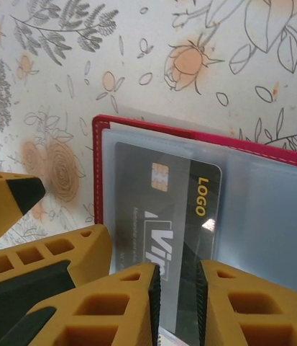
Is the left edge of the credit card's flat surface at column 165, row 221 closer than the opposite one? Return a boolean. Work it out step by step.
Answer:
Normal (right, down, forward): [-0.69, 0.19, -0.70]
Result: false
